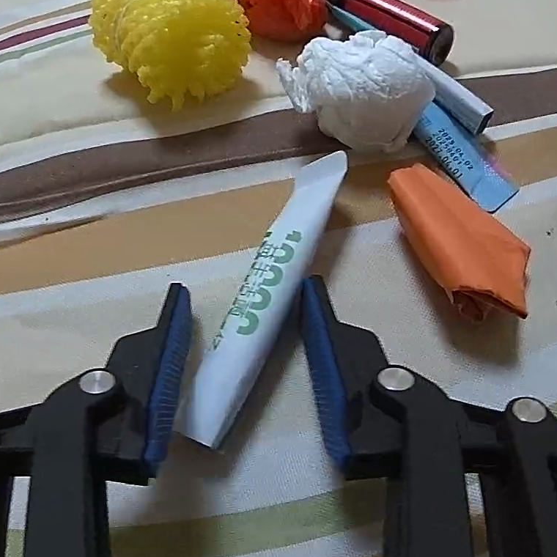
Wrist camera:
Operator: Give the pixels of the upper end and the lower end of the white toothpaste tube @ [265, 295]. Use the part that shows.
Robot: [332, 147] and [193, 440]
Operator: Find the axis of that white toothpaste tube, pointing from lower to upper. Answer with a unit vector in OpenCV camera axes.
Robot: [0.38, -0.83, 0.40]
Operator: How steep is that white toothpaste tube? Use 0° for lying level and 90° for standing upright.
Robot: 2 deg.
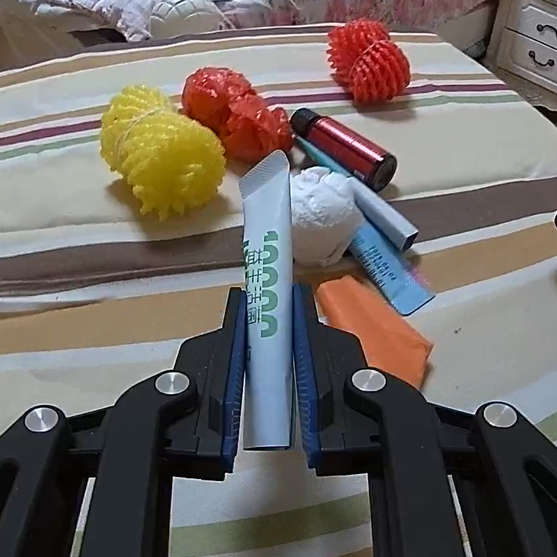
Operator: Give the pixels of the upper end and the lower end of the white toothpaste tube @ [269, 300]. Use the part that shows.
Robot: [268, 151] and [270, 449]
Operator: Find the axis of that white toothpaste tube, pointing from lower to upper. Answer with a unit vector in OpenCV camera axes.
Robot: [-0.02, -0.89, 0.45]
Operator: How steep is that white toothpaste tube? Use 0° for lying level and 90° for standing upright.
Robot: 10 deg.
